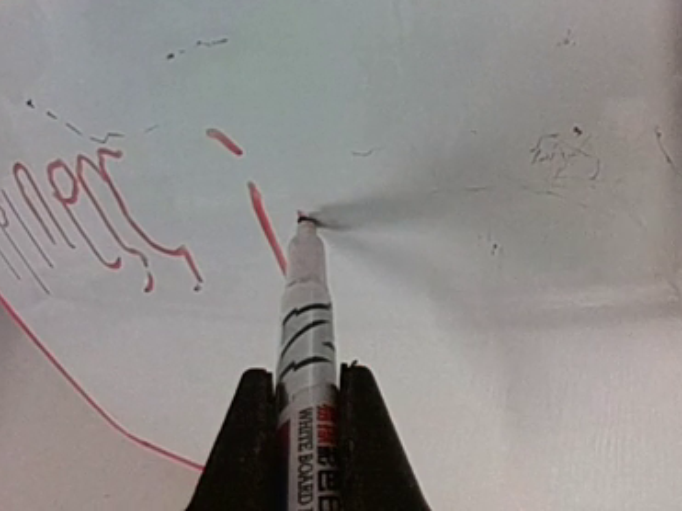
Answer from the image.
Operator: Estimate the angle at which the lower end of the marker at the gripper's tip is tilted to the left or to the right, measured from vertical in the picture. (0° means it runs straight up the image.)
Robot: 1 degree right
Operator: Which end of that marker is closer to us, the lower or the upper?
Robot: lower
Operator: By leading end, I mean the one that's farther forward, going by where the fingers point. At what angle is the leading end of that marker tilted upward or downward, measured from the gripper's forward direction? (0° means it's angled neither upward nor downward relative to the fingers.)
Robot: 15 degrees down
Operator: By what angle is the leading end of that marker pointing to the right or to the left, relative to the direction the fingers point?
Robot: 1 degree left
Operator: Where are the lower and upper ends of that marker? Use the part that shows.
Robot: 311,510 and 304,217
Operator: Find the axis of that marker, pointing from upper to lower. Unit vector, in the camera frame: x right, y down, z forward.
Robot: [0.06, 0.47, -0.88]
